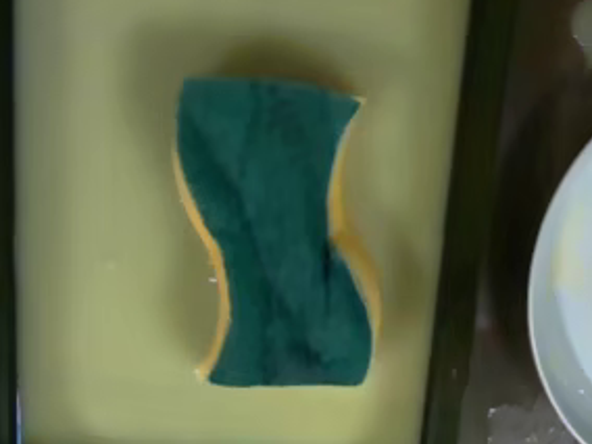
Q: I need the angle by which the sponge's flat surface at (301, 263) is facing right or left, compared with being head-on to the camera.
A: 2° left
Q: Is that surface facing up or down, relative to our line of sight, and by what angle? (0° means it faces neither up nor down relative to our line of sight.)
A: 6° down
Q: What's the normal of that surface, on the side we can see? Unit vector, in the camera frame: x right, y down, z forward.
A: (-0.04, 0.04, -1.00)
